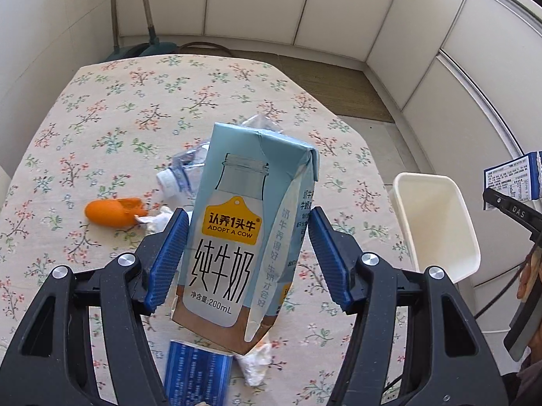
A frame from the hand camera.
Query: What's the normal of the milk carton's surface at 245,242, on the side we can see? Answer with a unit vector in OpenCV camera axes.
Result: [-0.14, -0.01, -0.99]
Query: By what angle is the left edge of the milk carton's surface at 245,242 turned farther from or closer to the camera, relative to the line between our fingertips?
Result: 14 deg farther from the camera
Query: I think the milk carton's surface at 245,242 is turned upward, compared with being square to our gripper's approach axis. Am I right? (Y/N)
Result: Y
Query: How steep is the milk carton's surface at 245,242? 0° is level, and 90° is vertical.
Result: 33 deg
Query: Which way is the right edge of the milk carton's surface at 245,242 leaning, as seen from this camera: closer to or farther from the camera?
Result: Closer to the camera
